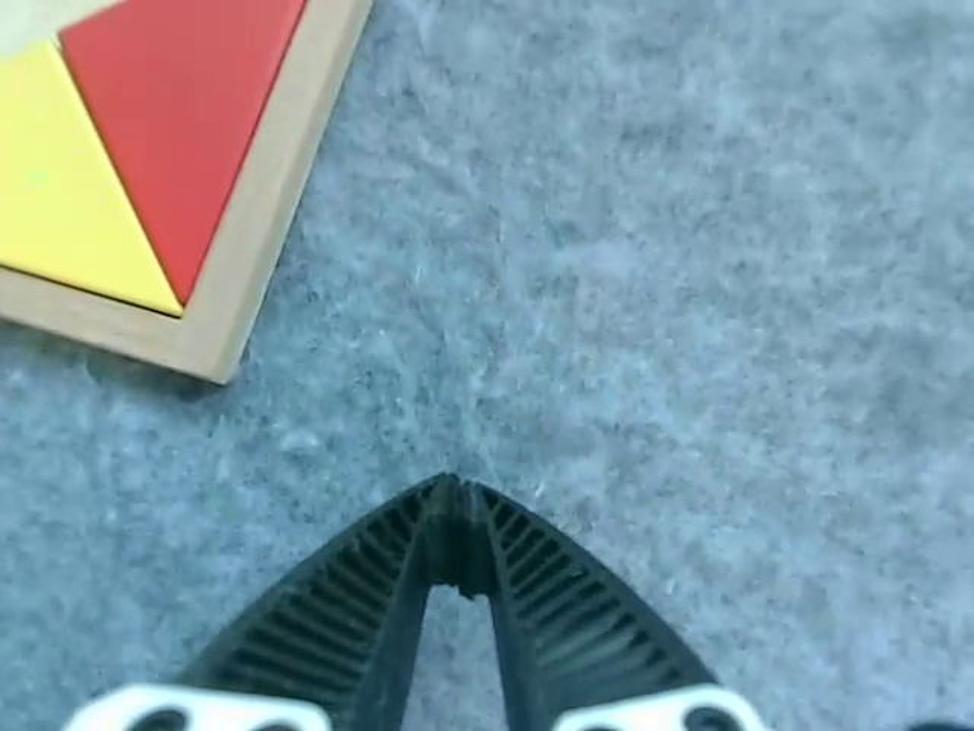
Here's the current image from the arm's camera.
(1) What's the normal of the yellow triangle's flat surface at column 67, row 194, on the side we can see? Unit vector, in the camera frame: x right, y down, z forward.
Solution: x=-0.03, y=-0.17, z=-0.99
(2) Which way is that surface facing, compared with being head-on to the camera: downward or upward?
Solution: upward
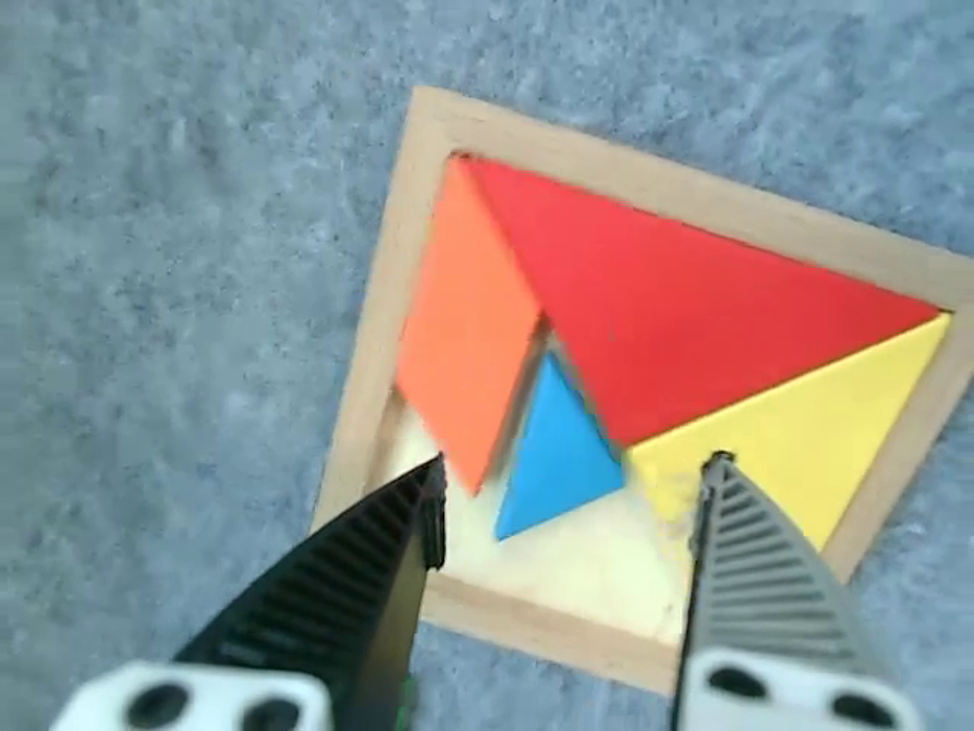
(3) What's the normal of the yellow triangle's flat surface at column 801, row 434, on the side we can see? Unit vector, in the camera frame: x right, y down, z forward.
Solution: x=-0.09, y=0.37, z=-0.93
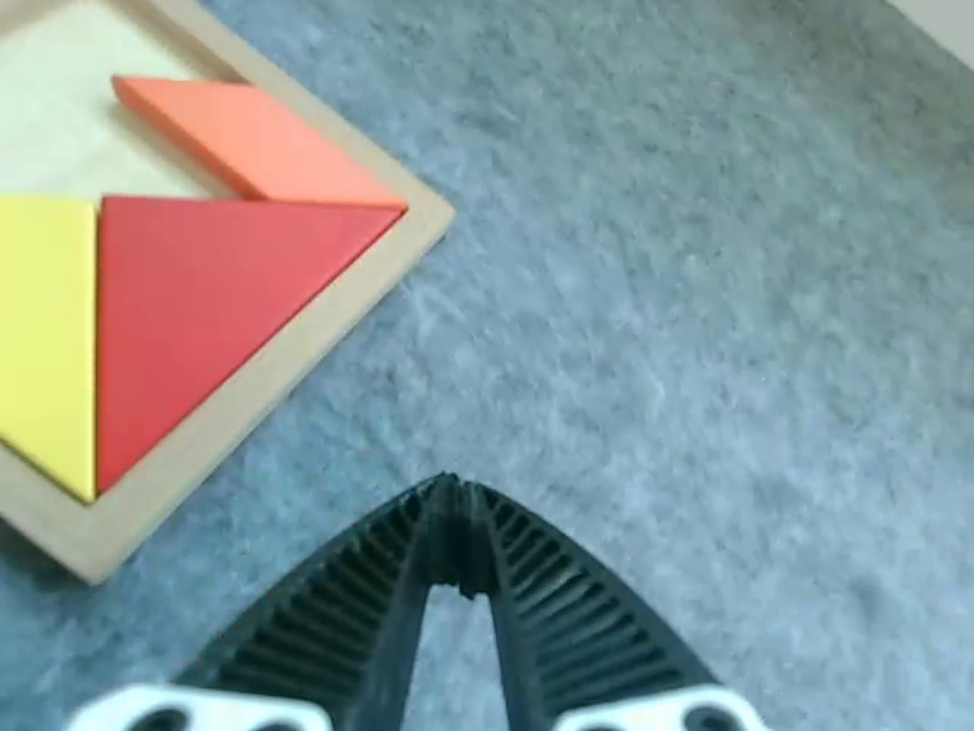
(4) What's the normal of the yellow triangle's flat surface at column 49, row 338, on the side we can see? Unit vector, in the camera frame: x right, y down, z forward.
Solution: x=0.33, y=-0.39, z=-0.86
